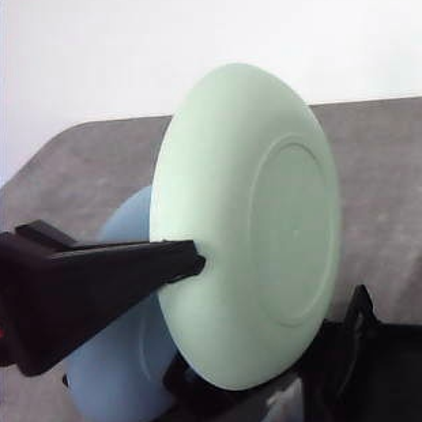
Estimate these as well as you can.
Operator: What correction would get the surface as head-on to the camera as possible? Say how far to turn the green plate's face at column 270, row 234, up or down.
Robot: Turn it 4° up
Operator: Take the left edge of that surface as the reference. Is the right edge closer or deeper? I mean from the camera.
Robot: Deeper
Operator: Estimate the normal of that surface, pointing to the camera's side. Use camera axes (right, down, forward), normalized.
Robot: x=0.79, y=0.02, z=-0.62
